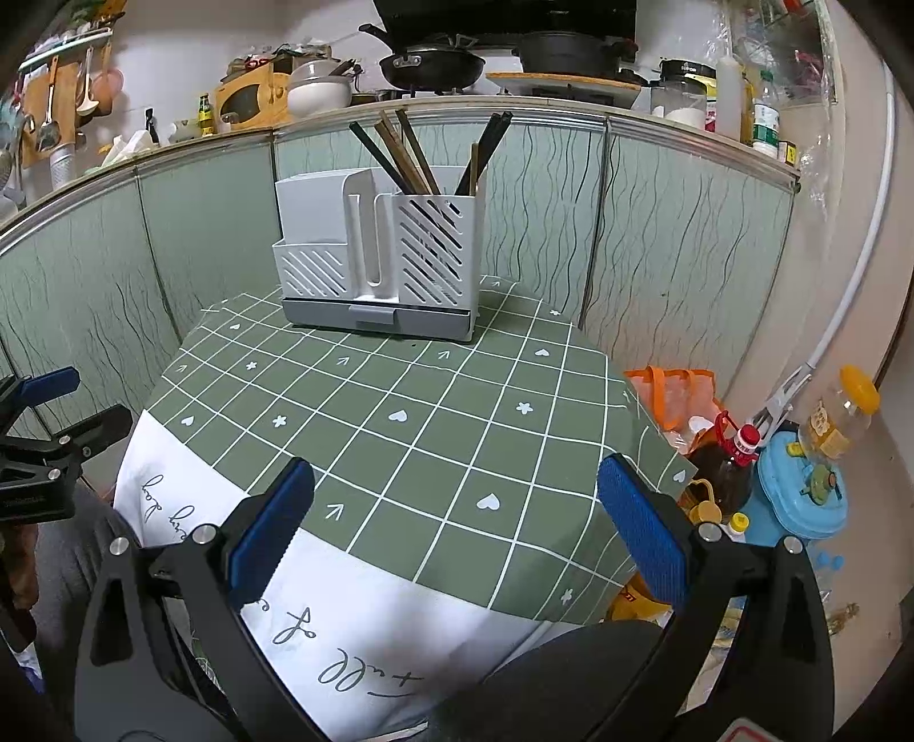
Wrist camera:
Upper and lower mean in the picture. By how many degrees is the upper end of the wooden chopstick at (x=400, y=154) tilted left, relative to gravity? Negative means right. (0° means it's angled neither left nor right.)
27
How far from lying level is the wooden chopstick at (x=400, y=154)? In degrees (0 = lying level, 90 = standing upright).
54 degrees
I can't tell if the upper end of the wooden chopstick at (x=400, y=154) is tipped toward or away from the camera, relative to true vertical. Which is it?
Toward the camera
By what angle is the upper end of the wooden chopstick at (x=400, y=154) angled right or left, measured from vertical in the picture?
31 degrees left
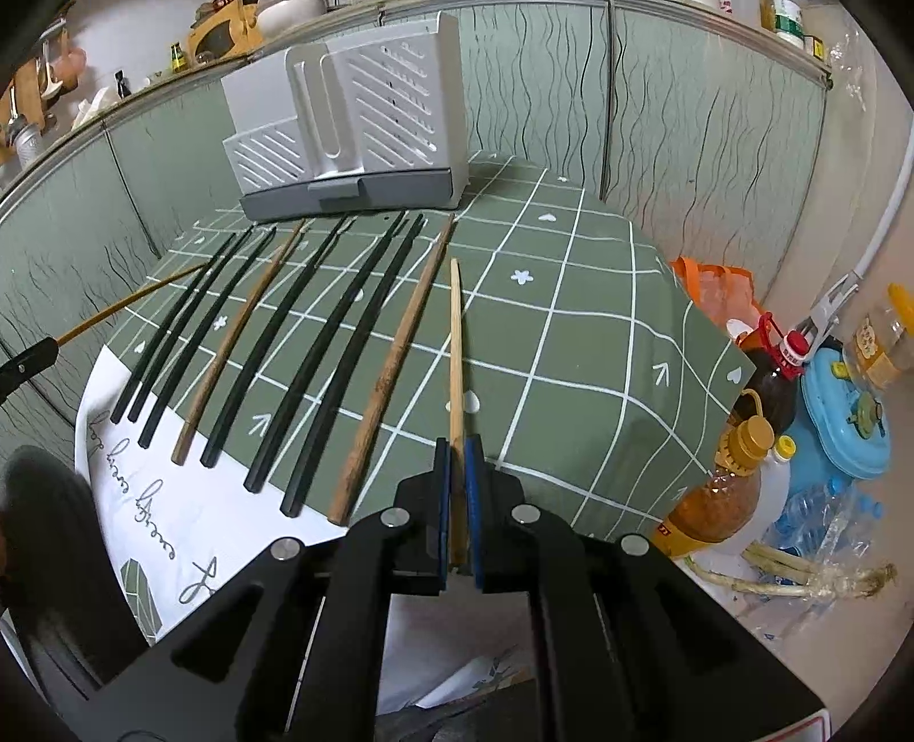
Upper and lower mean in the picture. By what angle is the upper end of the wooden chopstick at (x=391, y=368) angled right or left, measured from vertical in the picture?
21 degrees right
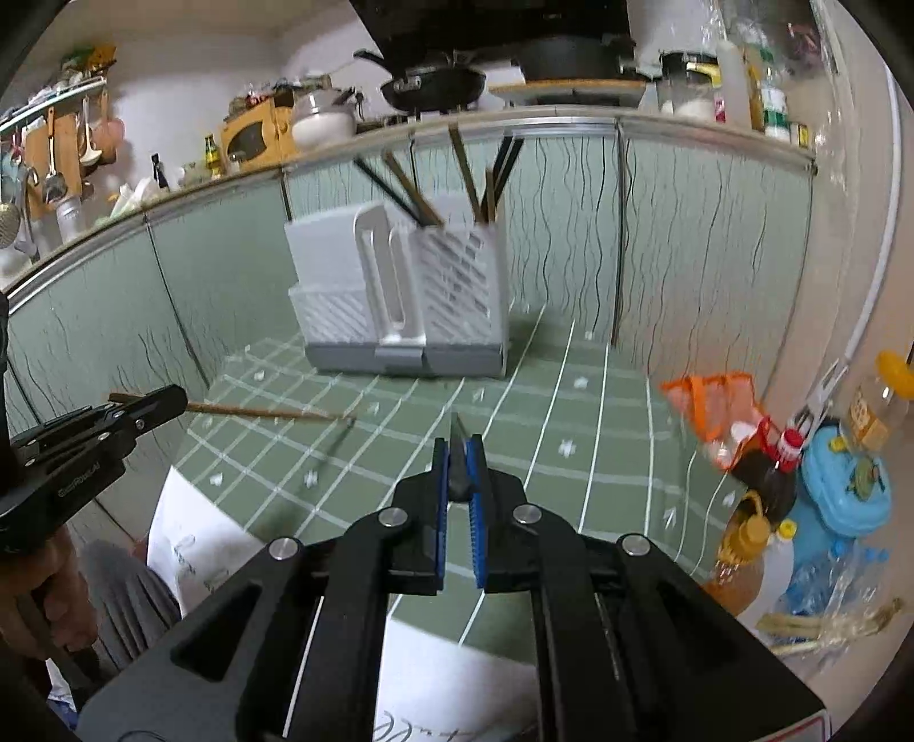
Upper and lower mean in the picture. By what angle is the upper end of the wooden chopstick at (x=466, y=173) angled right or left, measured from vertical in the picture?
16 degrees left
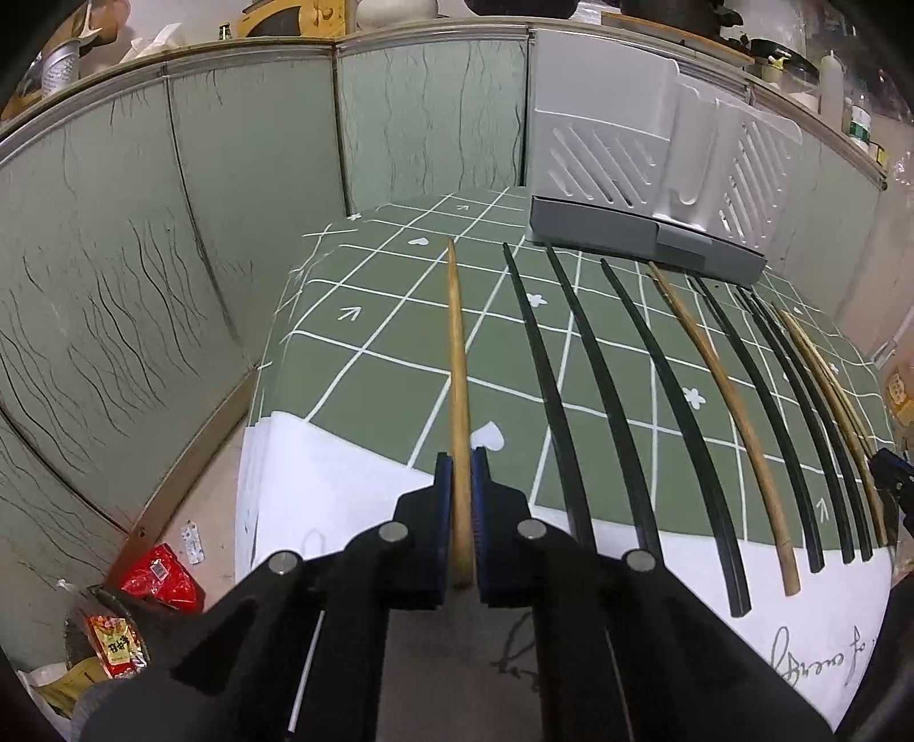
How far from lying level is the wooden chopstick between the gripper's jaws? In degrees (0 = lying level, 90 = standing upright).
2 degrees
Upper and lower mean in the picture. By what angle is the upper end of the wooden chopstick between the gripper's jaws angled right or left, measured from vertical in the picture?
2 degrees left
